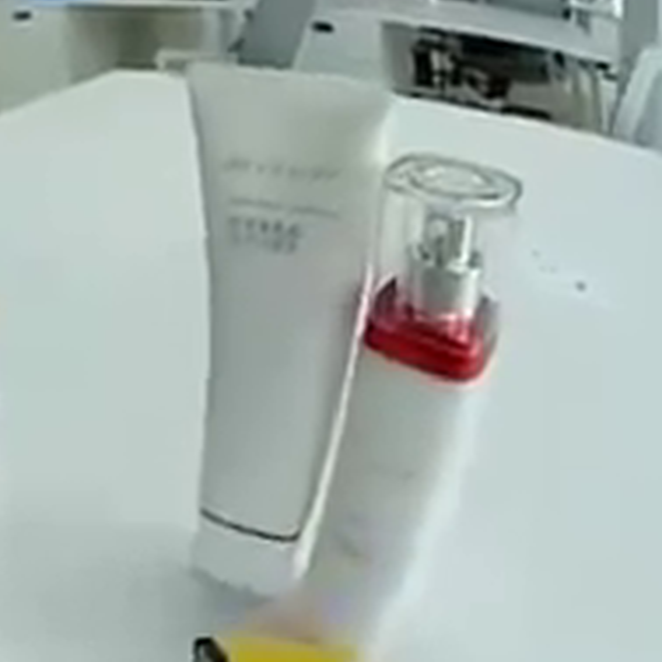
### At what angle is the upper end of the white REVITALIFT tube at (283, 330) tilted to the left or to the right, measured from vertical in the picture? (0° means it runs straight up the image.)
7° right

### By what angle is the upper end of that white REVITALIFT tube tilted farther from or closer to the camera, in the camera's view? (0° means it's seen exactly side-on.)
29° closer

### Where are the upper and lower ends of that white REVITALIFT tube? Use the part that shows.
(296, 67) and (236, 590)

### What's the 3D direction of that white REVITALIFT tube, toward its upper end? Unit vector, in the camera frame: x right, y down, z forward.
x=0.14, y=-0.90, z=-0.42

